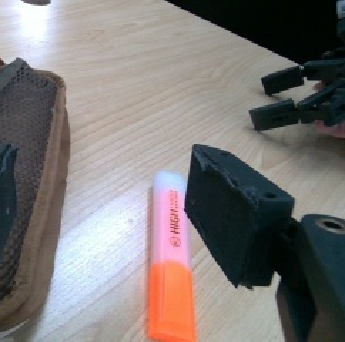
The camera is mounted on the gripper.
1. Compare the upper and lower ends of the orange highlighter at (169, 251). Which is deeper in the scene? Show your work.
Ends: upper (167, 171); lower (172, 341)
Axis, lower to upper (right, down, forward): [-0.03, -0.73, 0.68]
Result: upper
